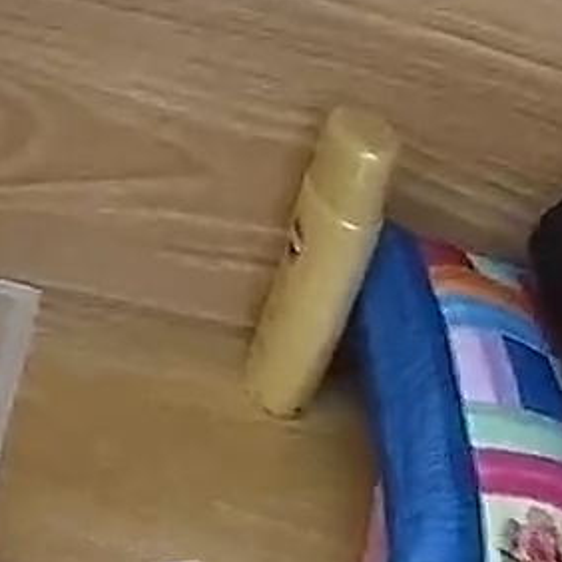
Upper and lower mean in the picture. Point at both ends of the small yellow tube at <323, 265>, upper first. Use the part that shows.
<370, 115> and <268, 414>
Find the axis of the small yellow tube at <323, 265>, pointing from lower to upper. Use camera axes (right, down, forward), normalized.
x=0.29, y=-0.84, z=-0.46
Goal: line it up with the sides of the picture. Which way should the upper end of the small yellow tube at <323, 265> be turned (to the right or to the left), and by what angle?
turn it 19° left
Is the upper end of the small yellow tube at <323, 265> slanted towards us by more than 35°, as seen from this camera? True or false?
false
